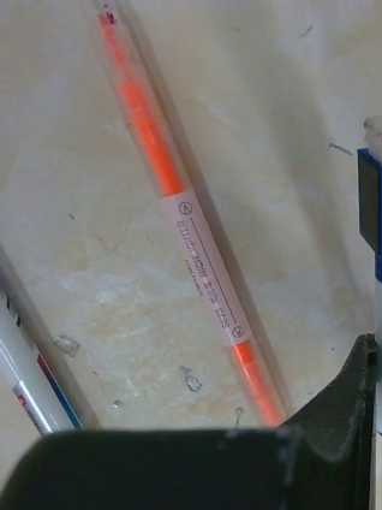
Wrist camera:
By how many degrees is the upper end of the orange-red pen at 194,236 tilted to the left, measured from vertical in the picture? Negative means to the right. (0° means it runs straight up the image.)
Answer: 23
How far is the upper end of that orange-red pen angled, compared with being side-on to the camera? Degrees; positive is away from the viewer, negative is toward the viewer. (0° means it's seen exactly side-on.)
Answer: -11
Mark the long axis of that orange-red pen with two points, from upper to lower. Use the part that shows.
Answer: 93,1 and 276,425
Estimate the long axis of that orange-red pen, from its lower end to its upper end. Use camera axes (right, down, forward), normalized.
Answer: (-0.37, -0.91, -0.20)
